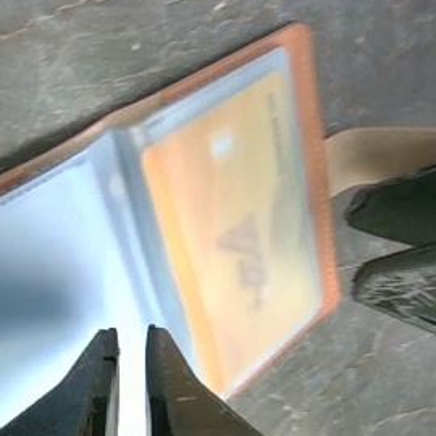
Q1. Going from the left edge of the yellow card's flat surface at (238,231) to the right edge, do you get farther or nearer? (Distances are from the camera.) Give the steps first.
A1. Normal (right, down, forward): (0.71, 0.20, -0.67)
Result: farther

